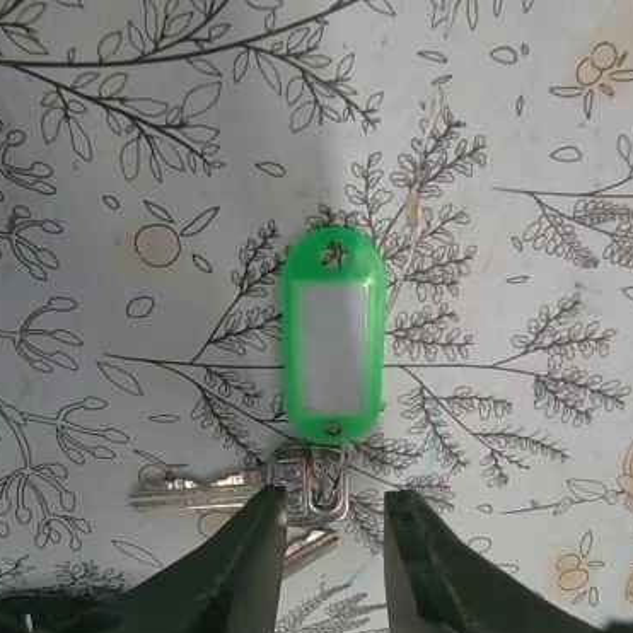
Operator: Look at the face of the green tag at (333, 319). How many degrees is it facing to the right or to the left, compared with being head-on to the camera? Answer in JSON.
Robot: {"direction": "right", "degrees": 6}
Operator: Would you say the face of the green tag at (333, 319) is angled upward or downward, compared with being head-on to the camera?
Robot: down
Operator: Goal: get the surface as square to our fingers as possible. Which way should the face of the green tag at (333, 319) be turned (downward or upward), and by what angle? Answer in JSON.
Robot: {"turn": "down", "degrees": 24}
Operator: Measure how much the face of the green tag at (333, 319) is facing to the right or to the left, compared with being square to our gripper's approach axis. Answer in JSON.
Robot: {"direction": "right", "degrees": 7}
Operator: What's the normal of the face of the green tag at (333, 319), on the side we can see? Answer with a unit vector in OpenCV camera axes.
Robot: (0.08, 0.30, -0.95)
